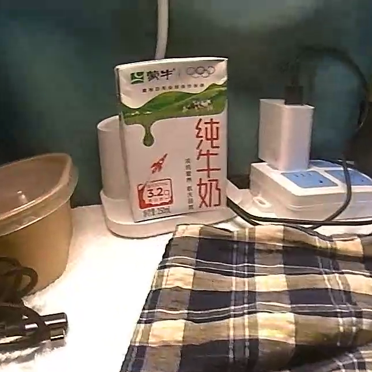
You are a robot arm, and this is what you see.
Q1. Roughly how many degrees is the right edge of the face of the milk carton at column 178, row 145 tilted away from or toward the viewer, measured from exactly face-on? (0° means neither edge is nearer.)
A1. 10 degrees away.

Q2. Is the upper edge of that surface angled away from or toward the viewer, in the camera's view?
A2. Toward.

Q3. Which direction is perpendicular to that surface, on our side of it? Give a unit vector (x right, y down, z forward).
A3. x=0.19, y=0.31, z=-0.93

